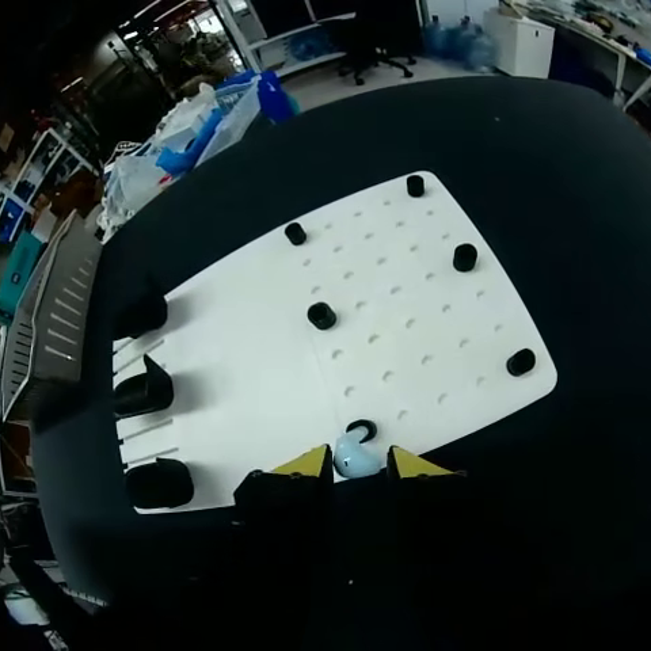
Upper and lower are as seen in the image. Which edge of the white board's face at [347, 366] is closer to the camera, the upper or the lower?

The lower edge.

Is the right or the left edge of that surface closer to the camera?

The right edge.

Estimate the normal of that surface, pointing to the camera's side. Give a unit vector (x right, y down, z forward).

[-0.31, -0.31, -0.90]

